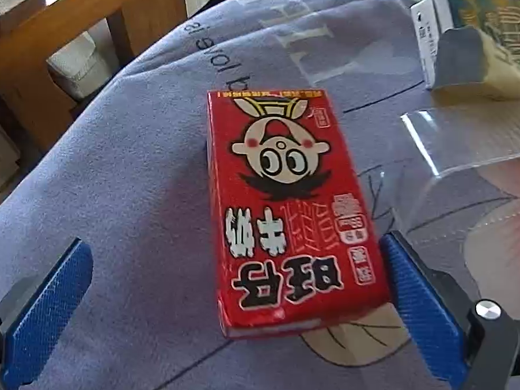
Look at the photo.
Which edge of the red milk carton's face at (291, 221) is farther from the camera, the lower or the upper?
upper

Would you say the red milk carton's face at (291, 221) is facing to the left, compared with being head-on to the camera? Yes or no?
no

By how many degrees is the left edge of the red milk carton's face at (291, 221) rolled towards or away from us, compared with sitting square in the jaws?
0°

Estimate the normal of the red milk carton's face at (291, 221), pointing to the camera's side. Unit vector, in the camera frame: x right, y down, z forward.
[0.07, -0.46, -0.89]

